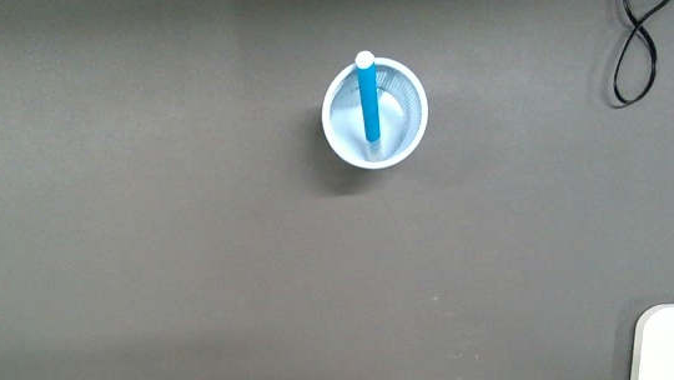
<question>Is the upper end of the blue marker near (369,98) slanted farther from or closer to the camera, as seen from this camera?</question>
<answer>closer</answer>
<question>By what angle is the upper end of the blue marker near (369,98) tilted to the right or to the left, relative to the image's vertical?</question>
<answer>left by 6°</answer>
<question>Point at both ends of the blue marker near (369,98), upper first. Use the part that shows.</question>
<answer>(364,51) and (373,142)</answer>
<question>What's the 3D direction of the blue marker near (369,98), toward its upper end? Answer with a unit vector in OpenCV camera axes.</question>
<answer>(-0.14, -0.55, -0.83)</answer>
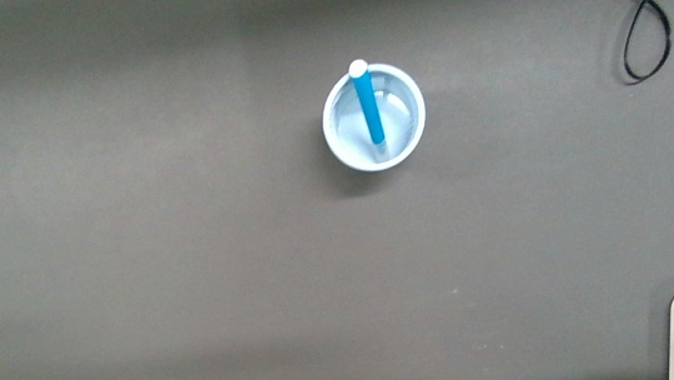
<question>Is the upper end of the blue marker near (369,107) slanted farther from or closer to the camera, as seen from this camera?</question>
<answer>closer</answer>
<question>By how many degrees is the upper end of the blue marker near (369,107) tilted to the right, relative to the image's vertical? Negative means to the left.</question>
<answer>-16</answer>
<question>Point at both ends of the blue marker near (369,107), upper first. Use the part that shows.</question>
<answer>(355,60) and (383,152)</answer>
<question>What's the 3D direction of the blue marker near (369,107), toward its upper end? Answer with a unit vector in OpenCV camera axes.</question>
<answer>(-0.26, -0.53, -0.81)</answer>
